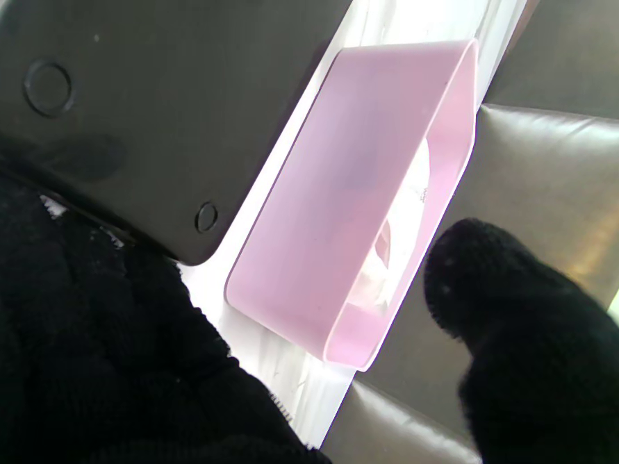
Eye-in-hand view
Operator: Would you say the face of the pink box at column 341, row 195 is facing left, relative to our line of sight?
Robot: Yes.
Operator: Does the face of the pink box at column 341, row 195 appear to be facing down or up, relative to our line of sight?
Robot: Up.
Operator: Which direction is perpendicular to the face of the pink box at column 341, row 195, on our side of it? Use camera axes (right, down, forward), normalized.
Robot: x=-0.33, y=-0.30, z=-0.89
